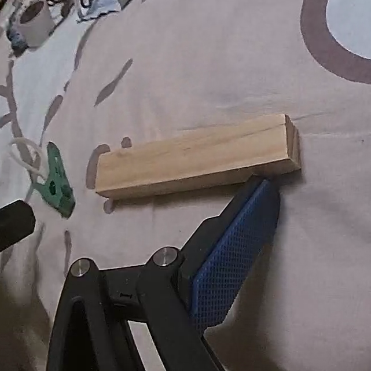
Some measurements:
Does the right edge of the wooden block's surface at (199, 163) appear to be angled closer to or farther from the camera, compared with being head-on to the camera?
Closer
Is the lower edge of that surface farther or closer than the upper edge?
Closer
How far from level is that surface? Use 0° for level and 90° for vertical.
2°
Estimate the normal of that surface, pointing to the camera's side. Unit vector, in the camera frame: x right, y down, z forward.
(-0.60, -0.35, -0.72)
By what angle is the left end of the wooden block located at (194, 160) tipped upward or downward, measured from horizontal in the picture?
12° down
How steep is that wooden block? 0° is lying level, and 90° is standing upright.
2°
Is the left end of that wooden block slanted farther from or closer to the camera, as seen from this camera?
Farther
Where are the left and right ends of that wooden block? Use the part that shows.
(92, 180) and (298, 138)
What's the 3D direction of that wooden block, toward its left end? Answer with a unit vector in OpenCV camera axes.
(-0.80, 0.16, 0.58)
